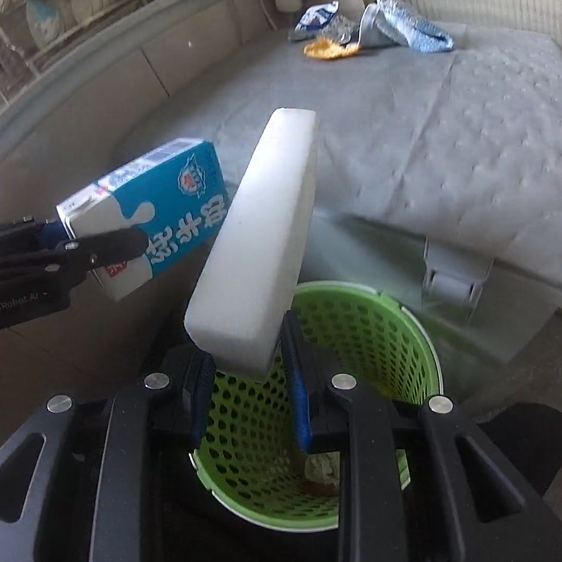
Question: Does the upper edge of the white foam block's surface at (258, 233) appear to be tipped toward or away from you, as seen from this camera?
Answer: away

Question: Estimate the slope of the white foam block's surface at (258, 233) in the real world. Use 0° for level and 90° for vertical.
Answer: 15 degrees

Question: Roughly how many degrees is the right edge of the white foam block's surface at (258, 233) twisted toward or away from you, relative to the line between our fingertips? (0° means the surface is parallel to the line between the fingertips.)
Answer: 8 degrees toward

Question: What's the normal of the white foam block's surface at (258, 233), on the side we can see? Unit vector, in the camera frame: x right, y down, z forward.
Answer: x=-0.05, y=-0.48, z=-0.88

